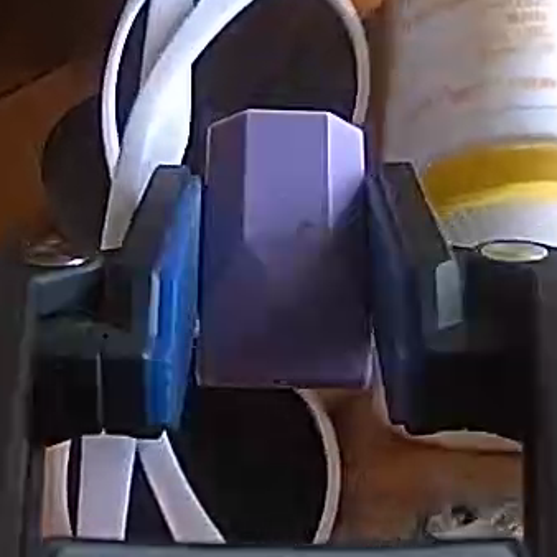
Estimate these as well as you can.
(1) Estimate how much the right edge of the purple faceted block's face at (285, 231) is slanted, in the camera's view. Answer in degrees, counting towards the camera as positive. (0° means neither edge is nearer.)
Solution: -2
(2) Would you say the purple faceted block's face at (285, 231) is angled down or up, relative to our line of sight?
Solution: Up
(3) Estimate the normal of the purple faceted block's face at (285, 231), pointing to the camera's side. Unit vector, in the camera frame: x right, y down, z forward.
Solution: [0.03, -0.33, -0.94]
